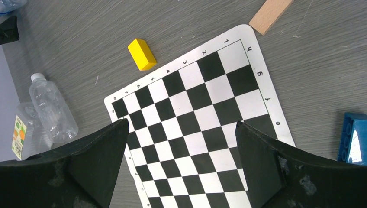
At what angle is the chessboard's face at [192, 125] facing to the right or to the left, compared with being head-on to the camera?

to the left by 27 deg

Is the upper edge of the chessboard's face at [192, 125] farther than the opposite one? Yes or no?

no

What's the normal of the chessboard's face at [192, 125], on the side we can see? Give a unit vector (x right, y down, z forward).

(-0.48, 0.17, -0.86)

